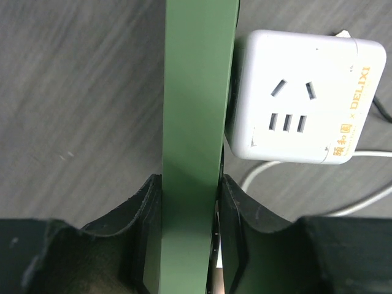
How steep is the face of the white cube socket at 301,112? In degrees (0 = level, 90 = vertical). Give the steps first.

Normal (right, down, forward): x=0.00, y=0.35, z=-0.94
Up: x=0.08, y=0.34, z=-0.94
Result: 5°.

